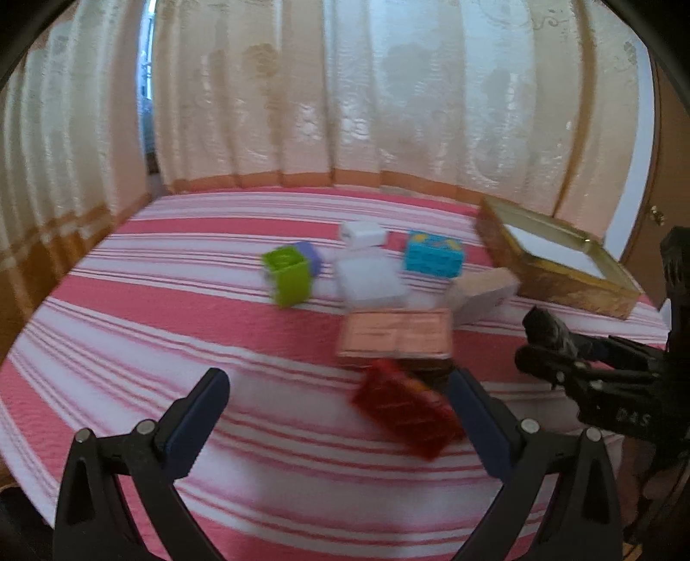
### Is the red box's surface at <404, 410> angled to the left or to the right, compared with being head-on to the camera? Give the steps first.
Normal (right, down, forward): (-0.57, 0.04, -0.82)
Result: Left

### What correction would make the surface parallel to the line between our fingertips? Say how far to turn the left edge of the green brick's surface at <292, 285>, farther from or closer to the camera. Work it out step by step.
Normal (right, down, forward): (0.54, 0.49, -0.68)
Line between the fingertips: (1.00, 0.01, 0.04)
Result: Turn it 31° farther from the camera

